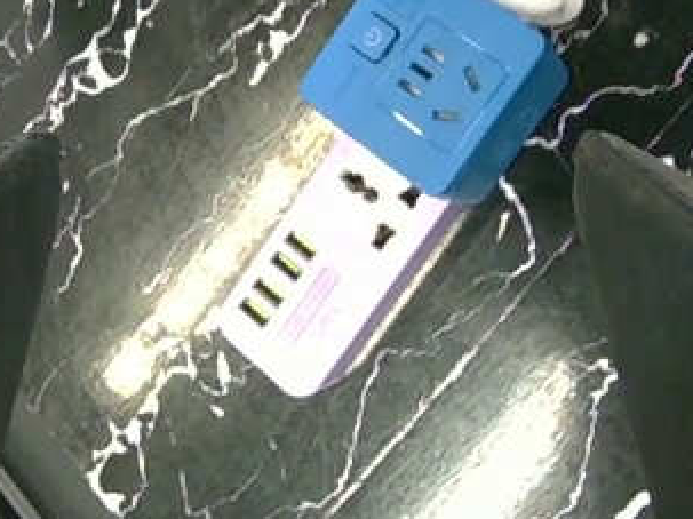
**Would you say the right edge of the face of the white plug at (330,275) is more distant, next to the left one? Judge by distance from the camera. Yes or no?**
no

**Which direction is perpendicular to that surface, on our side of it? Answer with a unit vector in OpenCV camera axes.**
[-0.33, 0.04, -0.94]

